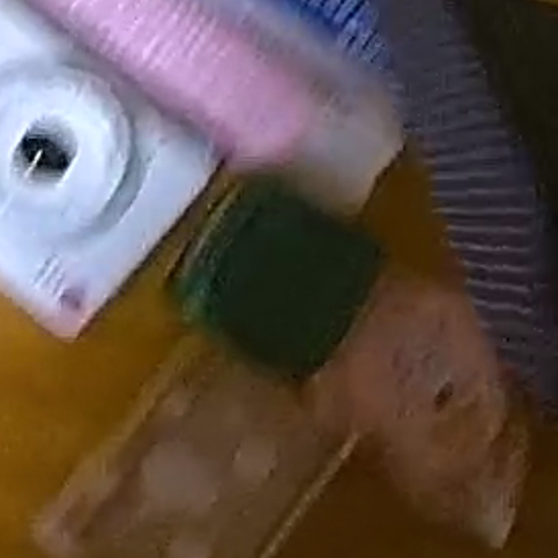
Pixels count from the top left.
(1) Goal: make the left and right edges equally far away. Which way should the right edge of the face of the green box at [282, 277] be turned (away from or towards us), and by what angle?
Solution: Turn it 18° towards us
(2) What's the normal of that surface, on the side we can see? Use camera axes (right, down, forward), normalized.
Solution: x=0.31, y=-0.02, z=-0.95
